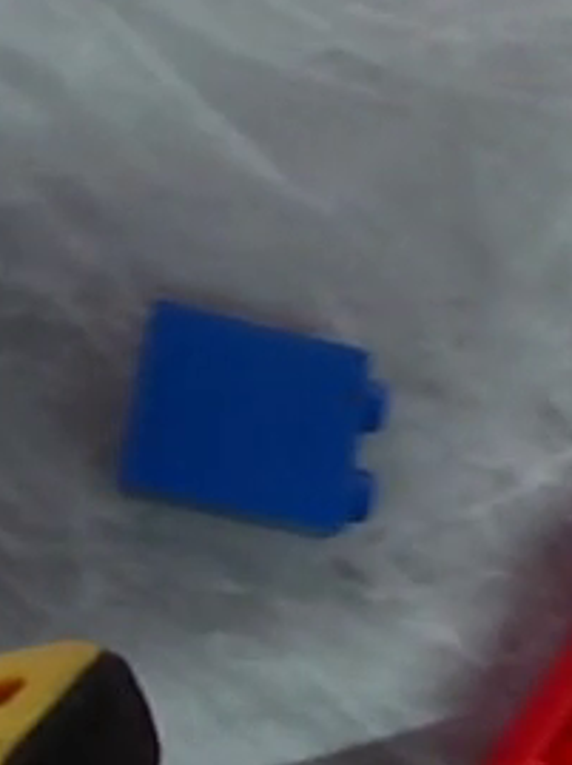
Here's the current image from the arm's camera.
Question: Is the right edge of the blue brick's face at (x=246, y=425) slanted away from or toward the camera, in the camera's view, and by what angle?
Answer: 7 deg away

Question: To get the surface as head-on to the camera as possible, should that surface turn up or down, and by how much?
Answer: turn it 11 deg down

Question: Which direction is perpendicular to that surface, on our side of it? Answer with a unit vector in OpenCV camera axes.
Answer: [0.16, -0.23, -0.96]

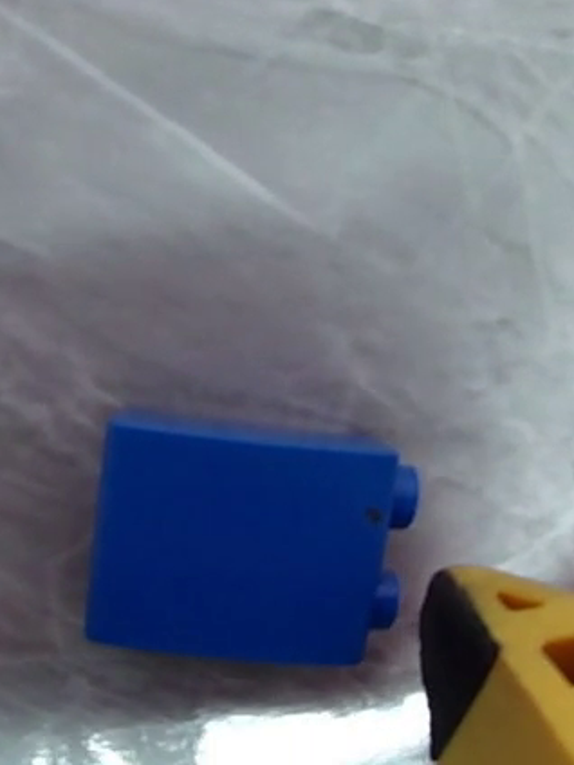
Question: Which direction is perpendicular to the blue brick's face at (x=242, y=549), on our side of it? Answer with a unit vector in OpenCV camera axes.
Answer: [0.09, 0.10, -0.99]

